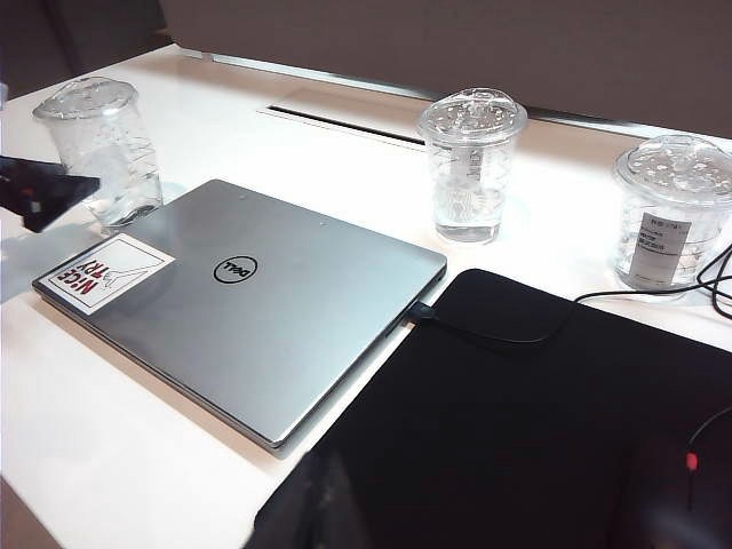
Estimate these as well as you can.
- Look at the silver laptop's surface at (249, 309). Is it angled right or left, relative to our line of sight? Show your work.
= Normal (right, down, forward): x=-0.09, y=-0.77, z=-0.63
Result: Left
